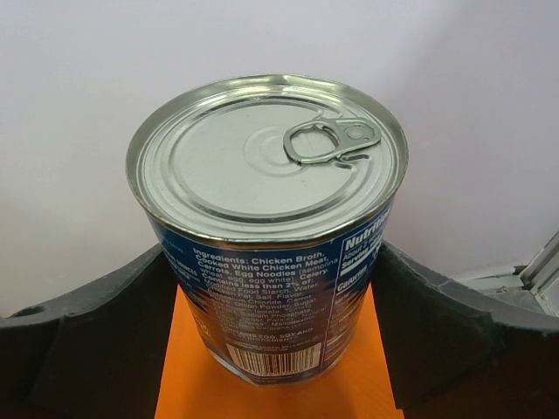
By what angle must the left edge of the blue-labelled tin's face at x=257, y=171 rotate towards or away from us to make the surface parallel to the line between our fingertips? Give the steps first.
Normal (right, down, forward): [-0.02, -0.65, -0.76]
Line between the fingertips: [1.00, 0.00, 0.01]
Result: turn it 2° towards us
